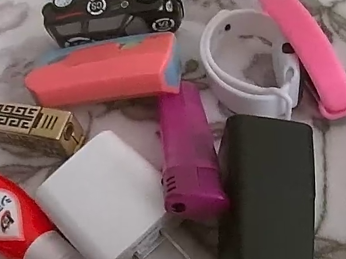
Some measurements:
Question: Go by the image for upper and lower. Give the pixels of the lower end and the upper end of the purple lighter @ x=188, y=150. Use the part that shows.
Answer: x=198, y=220 and x=175, y=82

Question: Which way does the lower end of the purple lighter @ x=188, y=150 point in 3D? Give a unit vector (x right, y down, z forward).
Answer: (0.06, 0.55, -0.83)

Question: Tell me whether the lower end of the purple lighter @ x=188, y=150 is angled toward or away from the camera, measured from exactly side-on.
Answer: Toward the camera.

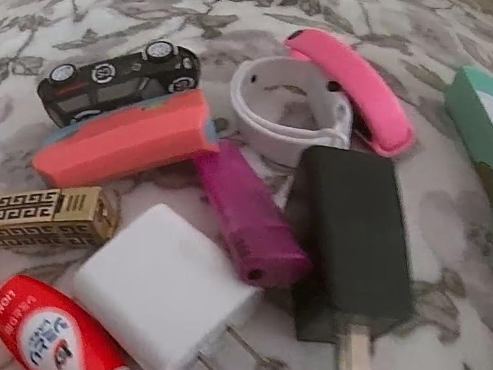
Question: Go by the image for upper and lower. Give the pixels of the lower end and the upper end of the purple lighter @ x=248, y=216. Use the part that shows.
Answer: x=284, y=289 and x=208, y=146

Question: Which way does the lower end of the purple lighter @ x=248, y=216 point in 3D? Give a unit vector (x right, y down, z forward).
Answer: (0.29, 0.49, -0.82)

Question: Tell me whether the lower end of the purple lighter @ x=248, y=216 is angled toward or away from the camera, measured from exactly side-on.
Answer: Toward the camera.

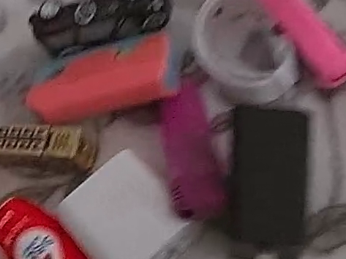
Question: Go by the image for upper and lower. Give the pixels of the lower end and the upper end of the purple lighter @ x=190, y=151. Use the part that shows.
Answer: x=202, y=220 and x=177, y=82

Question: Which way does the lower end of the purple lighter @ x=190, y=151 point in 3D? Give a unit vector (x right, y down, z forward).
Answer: (0.09, 0.63, -0.77)

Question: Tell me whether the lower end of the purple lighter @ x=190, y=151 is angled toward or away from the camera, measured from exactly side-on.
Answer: Toward the camera.

